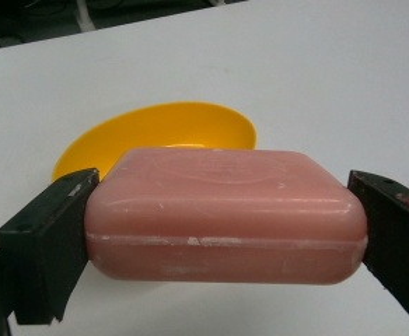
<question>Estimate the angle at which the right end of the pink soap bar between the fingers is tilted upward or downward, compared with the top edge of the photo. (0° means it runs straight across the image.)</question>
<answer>4 deg downward</answer>
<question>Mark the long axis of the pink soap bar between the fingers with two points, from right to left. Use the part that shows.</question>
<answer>(367, 241) and (85, 220)</answer>
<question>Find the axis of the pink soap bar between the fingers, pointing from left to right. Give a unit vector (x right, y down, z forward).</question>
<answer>x=1.00, y=0.07, z=0.02</answer>
